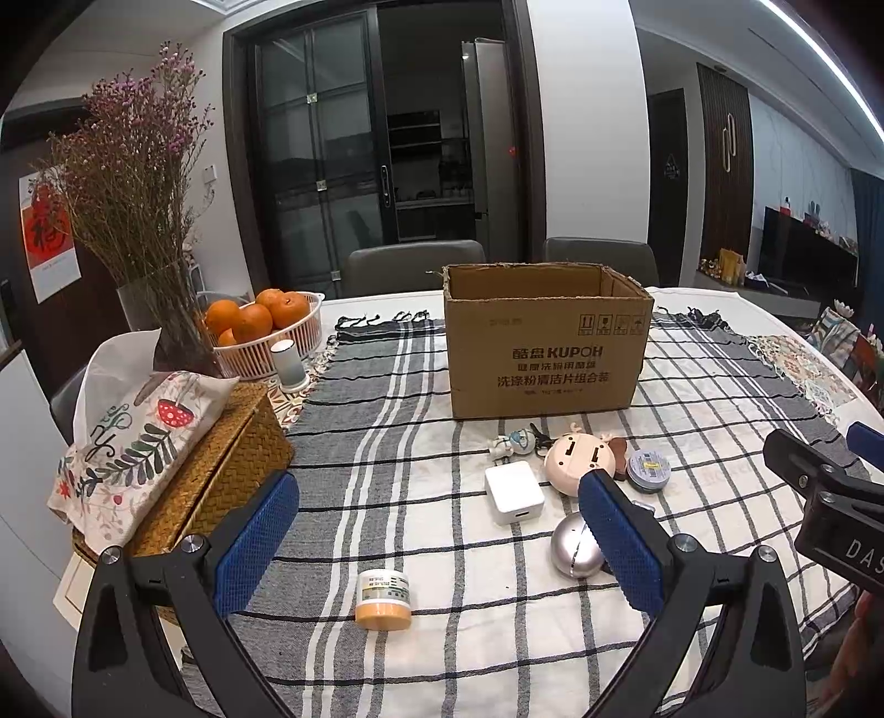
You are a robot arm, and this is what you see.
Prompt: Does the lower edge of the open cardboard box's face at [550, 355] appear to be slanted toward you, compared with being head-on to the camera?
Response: No.

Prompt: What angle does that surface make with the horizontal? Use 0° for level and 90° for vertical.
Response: 89°.

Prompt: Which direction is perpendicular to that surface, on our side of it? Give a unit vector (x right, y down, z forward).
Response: (-0.03, 0.52, -0.86)

